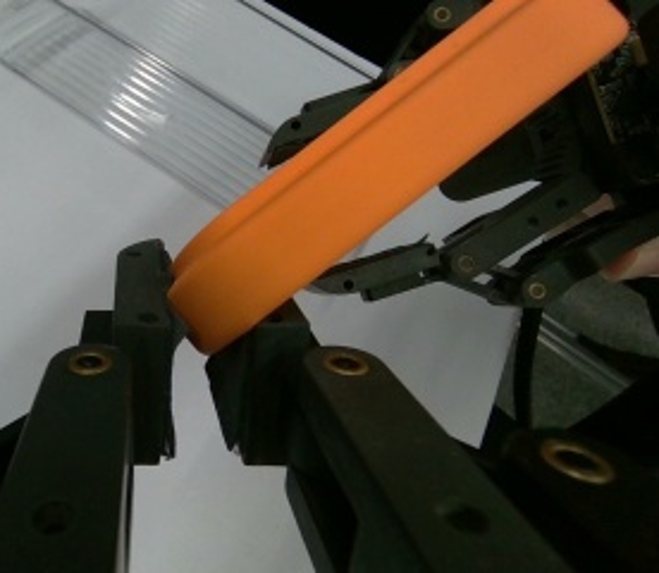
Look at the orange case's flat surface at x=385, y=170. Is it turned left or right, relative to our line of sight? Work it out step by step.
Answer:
Normal (right, down, forward): x=0.24, y=0.16, z=-0.96
Result: right
